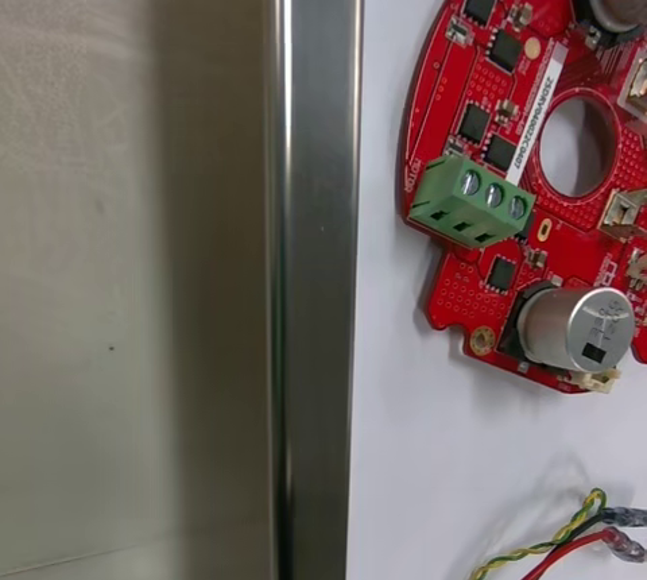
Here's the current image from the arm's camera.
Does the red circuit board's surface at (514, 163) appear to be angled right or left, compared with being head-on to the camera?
right
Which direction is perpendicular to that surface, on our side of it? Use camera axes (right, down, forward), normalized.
x=0.36, y=0.04, z=-0.93
